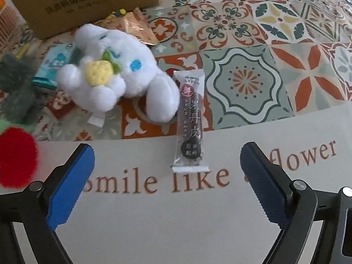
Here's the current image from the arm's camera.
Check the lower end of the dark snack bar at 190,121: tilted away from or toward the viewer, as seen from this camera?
toward
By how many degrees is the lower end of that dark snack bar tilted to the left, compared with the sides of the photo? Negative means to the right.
3
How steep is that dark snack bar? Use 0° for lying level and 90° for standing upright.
1 degree
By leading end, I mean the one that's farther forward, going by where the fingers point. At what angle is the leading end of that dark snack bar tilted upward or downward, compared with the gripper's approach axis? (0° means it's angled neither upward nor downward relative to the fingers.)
47 degrees up
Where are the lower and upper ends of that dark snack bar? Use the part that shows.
187,173 and 192,69
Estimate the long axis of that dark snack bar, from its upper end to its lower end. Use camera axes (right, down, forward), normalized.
[-0.07, 0.96, -0.27]
